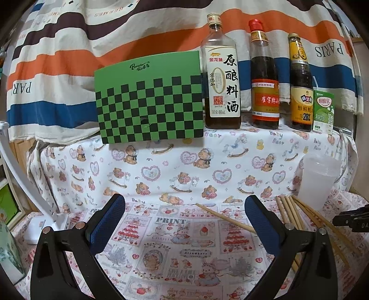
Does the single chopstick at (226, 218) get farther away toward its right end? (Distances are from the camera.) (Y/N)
N
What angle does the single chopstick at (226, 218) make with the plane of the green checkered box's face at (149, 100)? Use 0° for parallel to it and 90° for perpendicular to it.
42 degrees
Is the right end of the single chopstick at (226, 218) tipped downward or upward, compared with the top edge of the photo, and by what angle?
25 degrees downward
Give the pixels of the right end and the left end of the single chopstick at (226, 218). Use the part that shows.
(256, 231) and (195, 203)
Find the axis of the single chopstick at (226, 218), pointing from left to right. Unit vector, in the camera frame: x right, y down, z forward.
(0.71, 0.17, -0.68)
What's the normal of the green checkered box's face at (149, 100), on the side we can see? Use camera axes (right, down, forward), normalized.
(-0.03, 0.35, -0.94)
